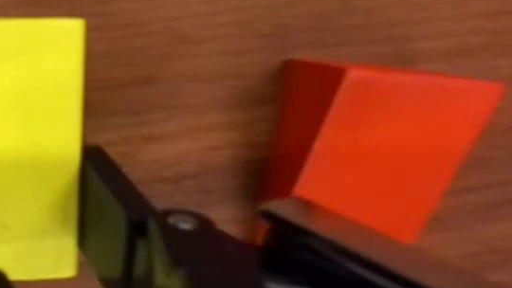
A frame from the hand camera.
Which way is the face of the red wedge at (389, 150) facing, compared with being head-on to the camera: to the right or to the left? To the right
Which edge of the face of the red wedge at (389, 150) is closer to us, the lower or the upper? The upper edge
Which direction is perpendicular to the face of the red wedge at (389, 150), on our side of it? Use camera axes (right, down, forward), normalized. x=0.21, y=0.45, z=-0.87
